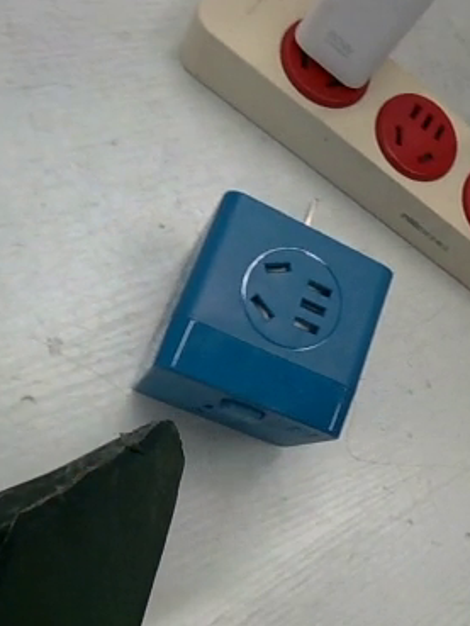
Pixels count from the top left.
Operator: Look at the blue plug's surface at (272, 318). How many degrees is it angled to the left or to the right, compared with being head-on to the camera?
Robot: 18° right
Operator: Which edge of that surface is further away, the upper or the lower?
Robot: upper
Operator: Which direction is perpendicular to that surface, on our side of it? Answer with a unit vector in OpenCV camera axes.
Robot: [0.25, -0.21, -0.95]
